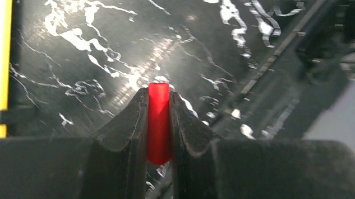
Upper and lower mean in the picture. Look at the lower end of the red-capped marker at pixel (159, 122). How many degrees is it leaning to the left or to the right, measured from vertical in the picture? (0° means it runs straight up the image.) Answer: 0°.
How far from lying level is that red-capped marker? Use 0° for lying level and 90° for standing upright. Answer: 15°.
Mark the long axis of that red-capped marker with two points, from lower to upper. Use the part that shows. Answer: (159, 164) and (158, 83)
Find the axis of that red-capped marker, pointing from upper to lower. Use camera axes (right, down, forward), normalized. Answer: (0.02, 1.00, -0.07)
